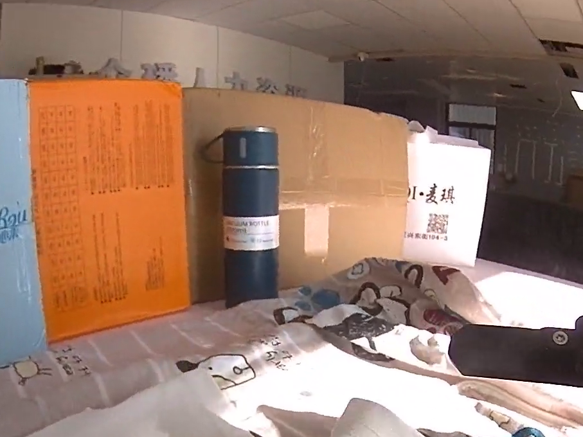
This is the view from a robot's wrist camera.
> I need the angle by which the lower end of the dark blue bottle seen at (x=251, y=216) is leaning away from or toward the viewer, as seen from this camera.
away from the viewer by 6°
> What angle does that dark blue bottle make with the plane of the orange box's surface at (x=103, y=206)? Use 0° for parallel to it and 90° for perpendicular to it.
3°
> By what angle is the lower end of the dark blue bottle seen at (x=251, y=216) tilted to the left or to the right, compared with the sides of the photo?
to the left by 1°
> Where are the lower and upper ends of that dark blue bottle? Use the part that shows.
(x=249, y=306) and (x=252, y=127)
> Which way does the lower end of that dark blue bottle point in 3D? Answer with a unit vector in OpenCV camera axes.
x=-0.04, y=0.99, z=0.10
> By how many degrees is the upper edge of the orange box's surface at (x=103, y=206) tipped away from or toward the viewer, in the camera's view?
0°
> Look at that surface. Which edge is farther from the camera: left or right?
the right edge
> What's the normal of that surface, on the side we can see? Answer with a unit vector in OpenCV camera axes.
x=0.65, y=0.06, z=-0.75
